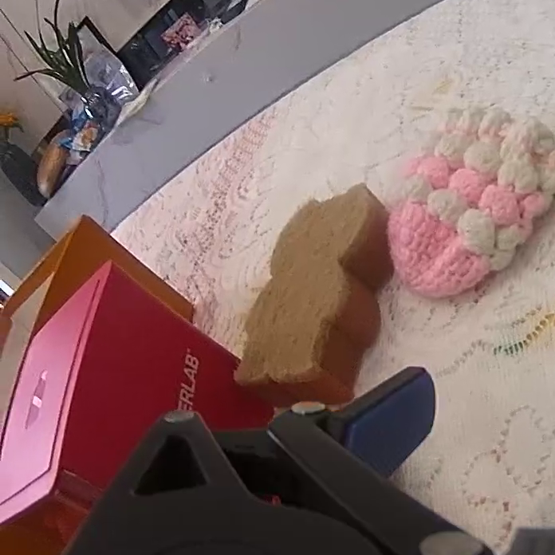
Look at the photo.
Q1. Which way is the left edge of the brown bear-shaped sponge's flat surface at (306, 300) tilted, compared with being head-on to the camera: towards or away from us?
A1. Away from us

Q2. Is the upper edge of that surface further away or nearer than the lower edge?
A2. Further away

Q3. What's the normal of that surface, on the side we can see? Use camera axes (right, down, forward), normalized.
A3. x=-0.77, y=-0.51, z=-0.38

